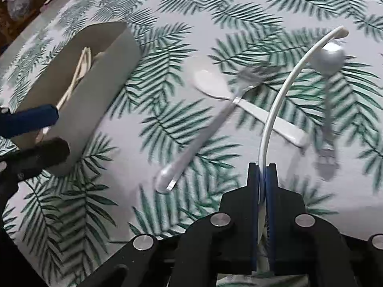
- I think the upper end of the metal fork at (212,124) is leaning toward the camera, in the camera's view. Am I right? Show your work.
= Ends: upper (268,57); lower (158,192)
Axis, lower to upper (right, down, forward): (0.62, -0.76, 0.22)
Result: No
